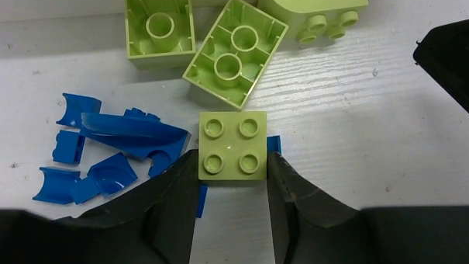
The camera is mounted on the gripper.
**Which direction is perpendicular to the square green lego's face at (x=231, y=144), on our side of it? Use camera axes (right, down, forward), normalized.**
(-0.06, -0.01, -1.00)

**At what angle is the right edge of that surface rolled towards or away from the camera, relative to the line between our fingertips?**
0°

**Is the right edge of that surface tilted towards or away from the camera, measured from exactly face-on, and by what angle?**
towards by 4°

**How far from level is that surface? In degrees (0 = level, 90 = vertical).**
6°

